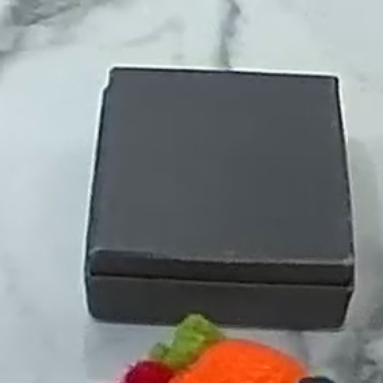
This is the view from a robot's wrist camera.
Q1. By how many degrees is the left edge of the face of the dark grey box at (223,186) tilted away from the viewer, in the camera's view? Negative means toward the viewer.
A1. -4

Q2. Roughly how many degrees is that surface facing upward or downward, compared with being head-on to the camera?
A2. up by 38 deg

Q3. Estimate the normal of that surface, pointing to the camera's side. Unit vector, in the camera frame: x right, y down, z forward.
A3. (0.03, -0.61, -0.79)

